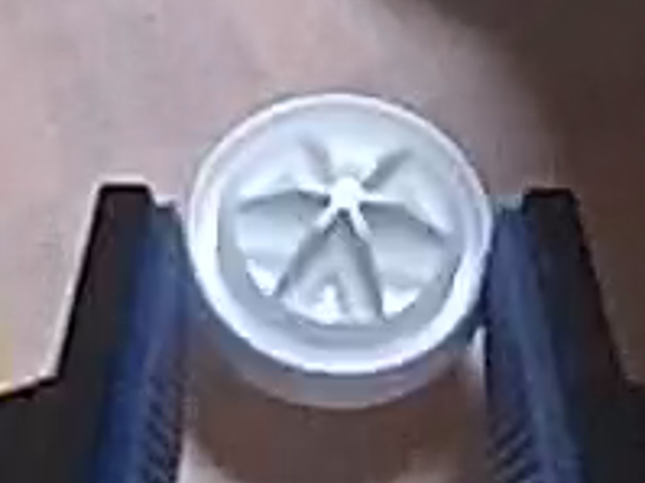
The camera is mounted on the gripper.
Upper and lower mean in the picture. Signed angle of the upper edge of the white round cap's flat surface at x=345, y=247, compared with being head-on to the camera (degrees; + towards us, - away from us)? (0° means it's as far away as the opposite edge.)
-15
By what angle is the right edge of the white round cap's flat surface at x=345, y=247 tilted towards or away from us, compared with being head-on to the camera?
2° away
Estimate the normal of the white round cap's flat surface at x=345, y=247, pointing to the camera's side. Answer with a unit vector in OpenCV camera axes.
(0.01, -0.26, -0.97)
